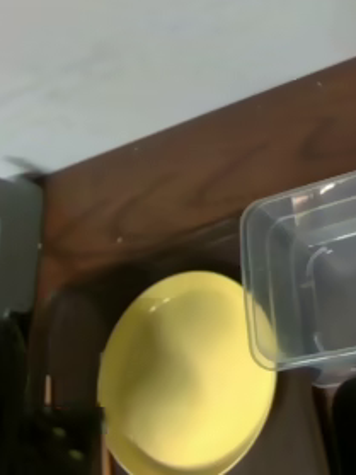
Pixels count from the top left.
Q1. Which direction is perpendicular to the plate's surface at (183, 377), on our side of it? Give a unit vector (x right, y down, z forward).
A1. [-0.54, -0.31, -0.78]

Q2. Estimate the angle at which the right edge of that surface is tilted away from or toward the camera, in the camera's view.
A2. Toward by 33 degrees.

